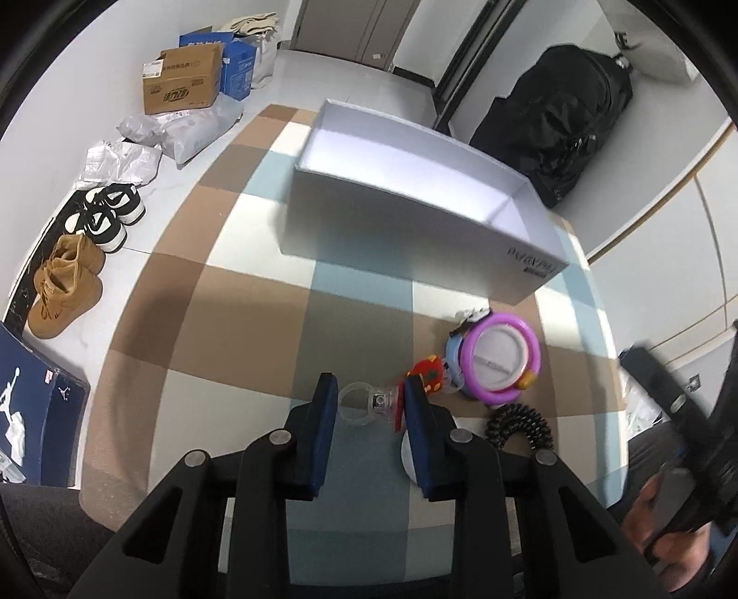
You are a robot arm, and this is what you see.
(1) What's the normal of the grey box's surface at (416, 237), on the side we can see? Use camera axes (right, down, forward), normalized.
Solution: [-0.02, 0.86, -0.52]
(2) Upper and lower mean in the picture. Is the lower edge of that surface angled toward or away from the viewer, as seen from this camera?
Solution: Away.
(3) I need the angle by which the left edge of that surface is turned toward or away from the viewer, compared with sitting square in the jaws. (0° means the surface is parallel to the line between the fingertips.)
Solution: 2 degrees away.
